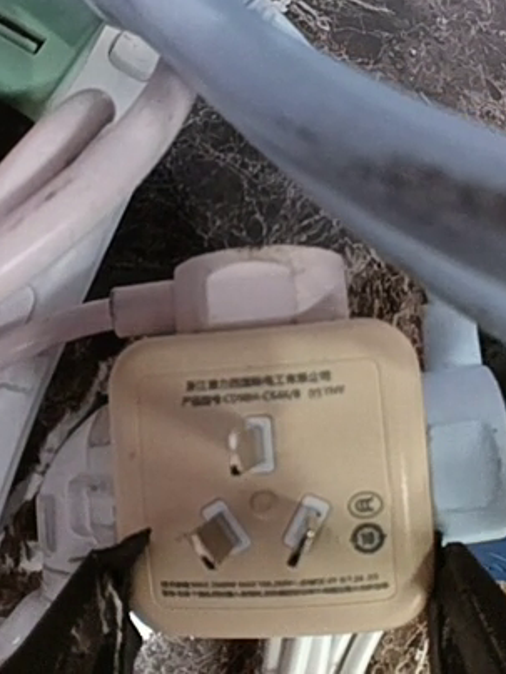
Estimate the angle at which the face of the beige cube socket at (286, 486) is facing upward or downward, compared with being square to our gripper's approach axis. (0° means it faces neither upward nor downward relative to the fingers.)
38 degrees upward.
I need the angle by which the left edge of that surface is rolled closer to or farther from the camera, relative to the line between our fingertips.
3 degrees farther from the camera.
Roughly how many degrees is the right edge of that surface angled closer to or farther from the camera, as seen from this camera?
4 degrees closer to the camera.
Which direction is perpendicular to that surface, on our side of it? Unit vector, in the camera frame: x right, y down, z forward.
(-0.12, -0.14, -0.98)
